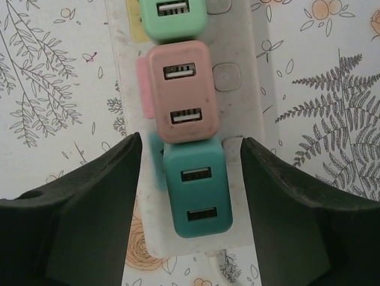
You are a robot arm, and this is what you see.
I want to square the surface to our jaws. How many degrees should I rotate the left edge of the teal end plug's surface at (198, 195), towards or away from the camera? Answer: turn it 2° away from the camera
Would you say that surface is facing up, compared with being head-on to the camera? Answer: no
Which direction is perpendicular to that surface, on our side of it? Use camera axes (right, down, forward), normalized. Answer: [0.02, 0.28, -0.96]
